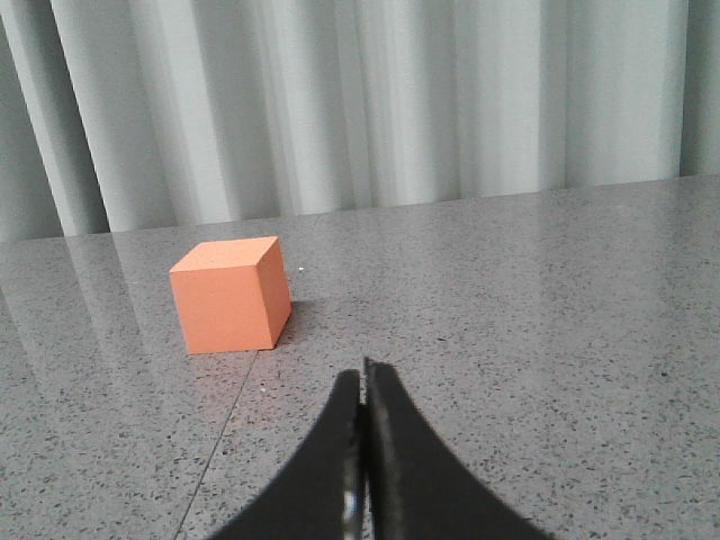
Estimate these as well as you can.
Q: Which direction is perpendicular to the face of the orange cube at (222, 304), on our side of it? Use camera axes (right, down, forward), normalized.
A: (-0.07, 0.35, -0.94)
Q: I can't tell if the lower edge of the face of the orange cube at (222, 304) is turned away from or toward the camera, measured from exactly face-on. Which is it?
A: Away.
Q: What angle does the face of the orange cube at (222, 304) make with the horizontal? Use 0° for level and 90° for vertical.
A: 89 degrees.
